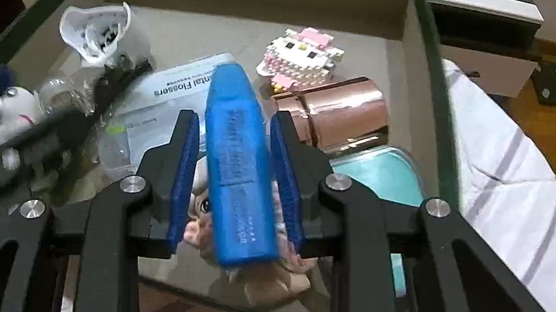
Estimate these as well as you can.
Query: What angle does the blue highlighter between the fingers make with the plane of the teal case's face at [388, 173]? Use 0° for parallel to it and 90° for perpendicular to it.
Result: 13°.
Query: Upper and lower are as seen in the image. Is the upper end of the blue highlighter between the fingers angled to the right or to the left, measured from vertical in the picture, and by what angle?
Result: Left by 5°.
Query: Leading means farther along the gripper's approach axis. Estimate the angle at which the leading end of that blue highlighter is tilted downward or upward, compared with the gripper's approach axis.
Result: Up by 17°.
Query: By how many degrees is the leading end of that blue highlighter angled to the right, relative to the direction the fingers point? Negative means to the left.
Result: -3
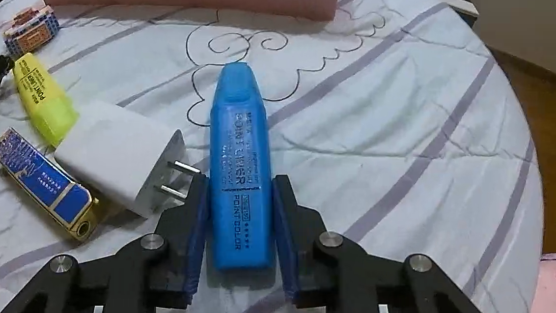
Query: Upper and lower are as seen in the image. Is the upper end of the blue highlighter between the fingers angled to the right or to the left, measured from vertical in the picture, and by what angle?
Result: Left by 3°.
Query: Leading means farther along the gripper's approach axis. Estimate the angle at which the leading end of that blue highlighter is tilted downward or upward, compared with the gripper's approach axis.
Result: Up by 42°.
